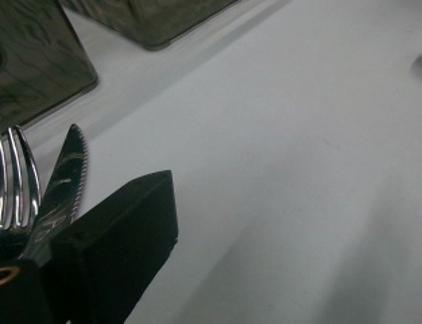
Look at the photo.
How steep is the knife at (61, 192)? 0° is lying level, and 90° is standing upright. 2 degrees
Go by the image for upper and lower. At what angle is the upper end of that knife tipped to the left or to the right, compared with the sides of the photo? 20 degrees right
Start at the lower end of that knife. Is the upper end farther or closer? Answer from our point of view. farther
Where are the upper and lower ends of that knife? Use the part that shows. (85, 127) and (34, 265)
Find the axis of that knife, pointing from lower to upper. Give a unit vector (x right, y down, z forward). (0.01, -0.79, 0.61)
